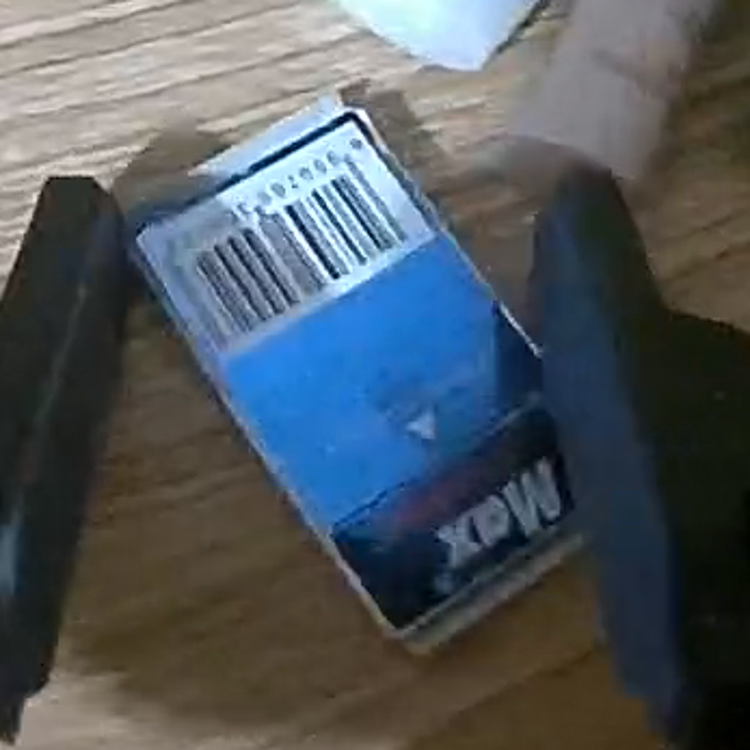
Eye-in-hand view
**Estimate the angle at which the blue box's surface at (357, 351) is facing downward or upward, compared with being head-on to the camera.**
14° upward

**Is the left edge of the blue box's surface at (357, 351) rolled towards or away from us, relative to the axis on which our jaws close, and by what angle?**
1° towards us

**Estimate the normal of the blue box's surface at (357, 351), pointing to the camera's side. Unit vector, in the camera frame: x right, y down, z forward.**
[0.05, -0.22, -0.97]

